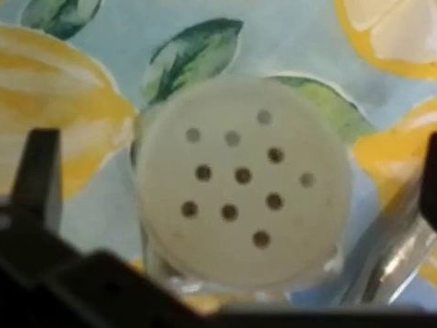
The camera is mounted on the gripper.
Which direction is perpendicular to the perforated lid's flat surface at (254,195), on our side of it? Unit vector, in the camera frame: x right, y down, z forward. (0.01, -0.16, -0.99)
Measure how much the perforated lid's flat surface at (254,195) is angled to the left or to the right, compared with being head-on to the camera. right by 3 degrees
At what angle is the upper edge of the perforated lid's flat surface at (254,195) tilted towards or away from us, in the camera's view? away by 6 degrees
